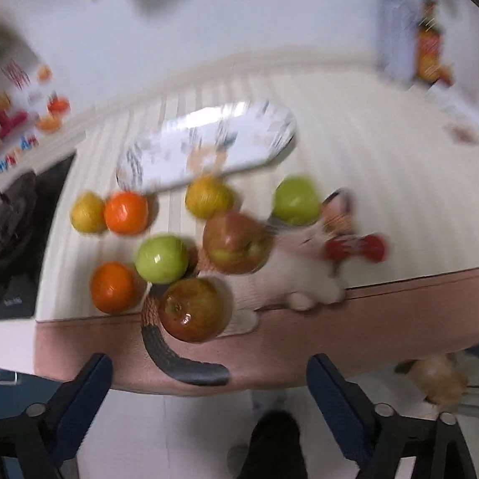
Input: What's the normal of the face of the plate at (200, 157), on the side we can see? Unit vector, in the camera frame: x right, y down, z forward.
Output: (-0.18, -0.48, -0.86)
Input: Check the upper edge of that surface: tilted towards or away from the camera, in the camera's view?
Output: away from the camera
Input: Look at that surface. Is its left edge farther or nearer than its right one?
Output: farther
